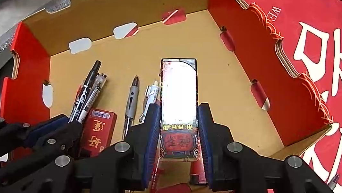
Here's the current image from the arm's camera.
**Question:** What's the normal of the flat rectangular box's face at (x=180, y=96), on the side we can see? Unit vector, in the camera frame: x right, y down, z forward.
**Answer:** [-0.03, -0.24, -0.97]

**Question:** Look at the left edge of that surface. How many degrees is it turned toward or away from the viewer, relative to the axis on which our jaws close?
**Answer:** 1 deg toward

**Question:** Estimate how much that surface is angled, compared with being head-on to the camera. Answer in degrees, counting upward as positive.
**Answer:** 14

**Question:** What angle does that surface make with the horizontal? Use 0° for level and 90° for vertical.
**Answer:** 9 deg

